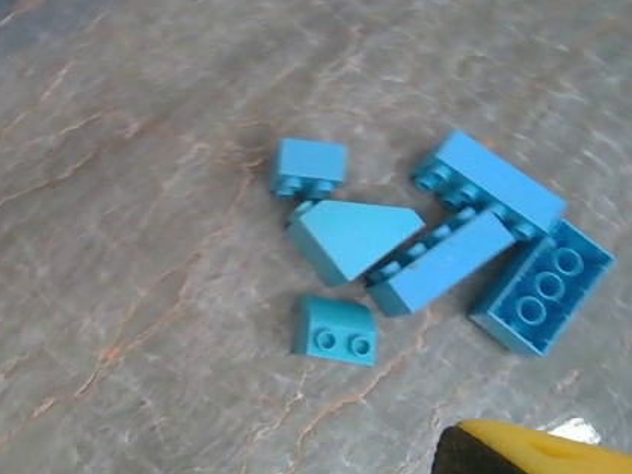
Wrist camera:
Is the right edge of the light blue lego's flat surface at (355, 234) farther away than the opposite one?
yes
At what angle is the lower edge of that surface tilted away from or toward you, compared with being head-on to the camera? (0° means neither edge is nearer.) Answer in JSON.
{"direction": "toward", "degrees": 12}
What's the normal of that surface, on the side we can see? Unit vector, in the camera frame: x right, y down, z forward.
(0.25, -0.20, -0.95)
